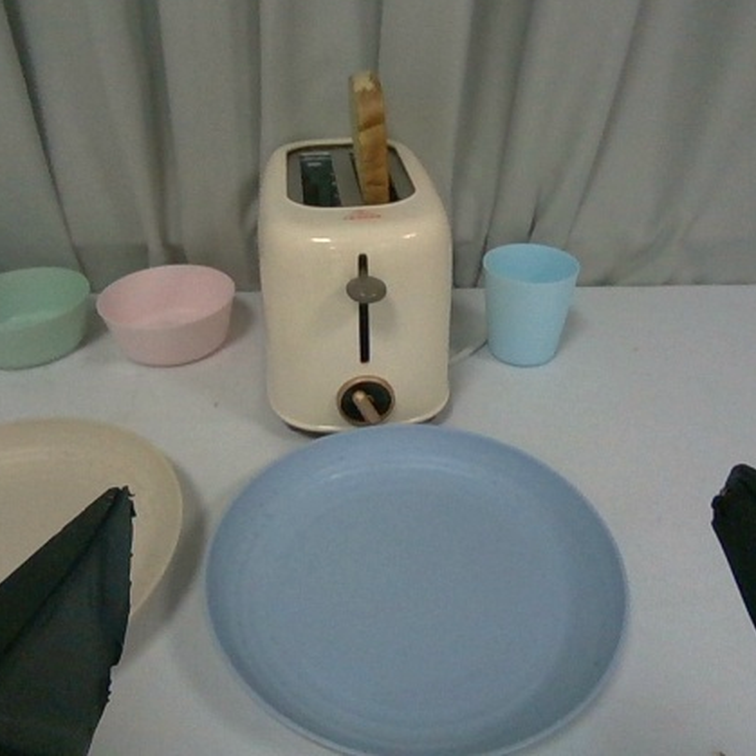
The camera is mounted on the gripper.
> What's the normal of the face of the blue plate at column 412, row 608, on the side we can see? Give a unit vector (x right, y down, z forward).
(0.02, -0.82, -0.57)
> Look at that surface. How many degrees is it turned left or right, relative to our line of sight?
Right by 4 deg
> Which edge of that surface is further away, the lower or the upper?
Upper
